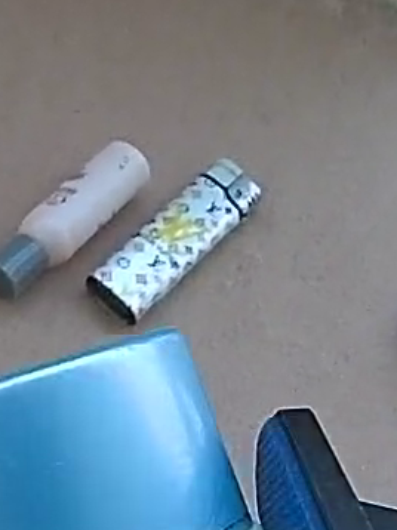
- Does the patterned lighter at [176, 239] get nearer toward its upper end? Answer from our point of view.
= No.
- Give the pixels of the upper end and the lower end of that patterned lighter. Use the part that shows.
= [243, 170] and [107, 308]
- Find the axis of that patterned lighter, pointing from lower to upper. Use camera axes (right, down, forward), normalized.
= (0.54, -0.58, 0.61)
